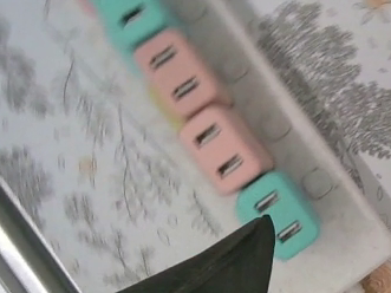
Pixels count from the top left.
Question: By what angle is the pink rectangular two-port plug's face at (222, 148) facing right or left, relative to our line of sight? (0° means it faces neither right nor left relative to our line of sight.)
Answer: 14° left

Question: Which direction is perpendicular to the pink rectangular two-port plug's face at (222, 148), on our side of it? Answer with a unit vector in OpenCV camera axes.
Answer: (-0.29, -0.02, -0.96)

